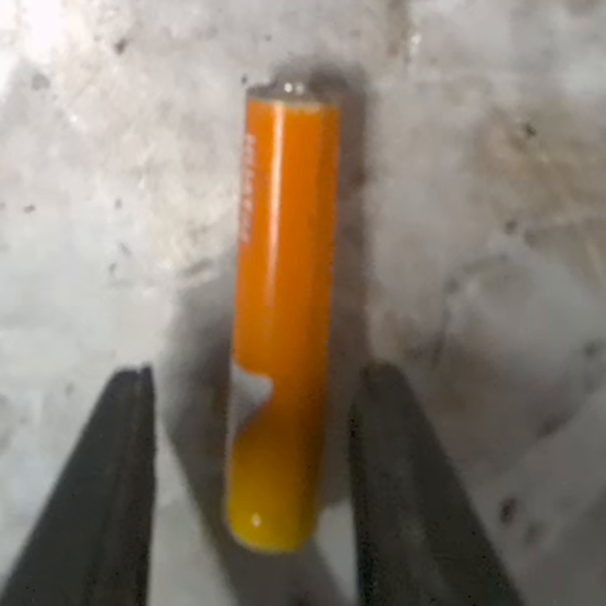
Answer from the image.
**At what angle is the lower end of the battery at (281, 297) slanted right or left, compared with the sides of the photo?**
4 degrees left

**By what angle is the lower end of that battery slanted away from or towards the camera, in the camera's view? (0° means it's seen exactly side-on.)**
22 degrees away from the camera

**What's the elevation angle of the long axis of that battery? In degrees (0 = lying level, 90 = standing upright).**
0 degrees

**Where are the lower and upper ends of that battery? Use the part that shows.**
(264, 552) and (295, 82)

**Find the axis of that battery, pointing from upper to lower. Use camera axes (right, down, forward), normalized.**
[-0.08, 0.93, 0.36]

